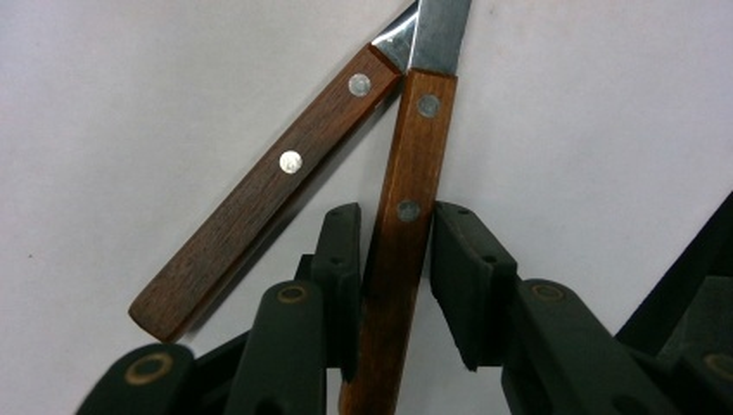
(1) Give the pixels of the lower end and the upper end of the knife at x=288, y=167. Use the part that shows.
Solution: x=147, y=331 and x=423, y=12
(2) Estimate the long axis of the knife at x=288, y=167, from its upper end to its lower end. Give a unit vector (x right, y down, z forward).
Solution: (-0.66, 0.75, 0.03)
